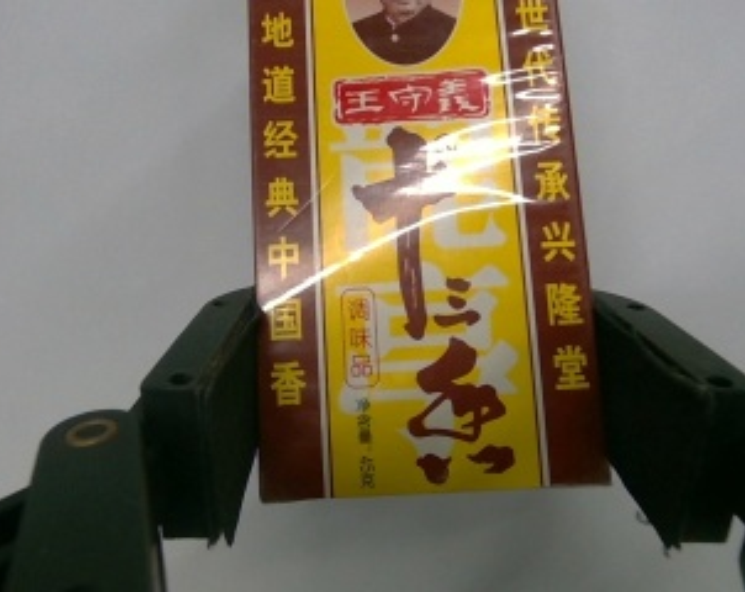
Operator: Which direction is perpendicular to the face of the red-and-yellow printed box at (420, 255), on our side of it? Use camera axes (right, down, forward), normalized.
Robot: x=-0.04, y=-0.15, z=-0.99
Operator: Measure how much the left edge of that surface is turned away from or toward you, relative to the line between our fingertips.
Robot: 3° away from me
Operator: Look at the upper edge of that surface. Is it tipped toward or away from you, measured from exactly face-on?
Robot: away from me
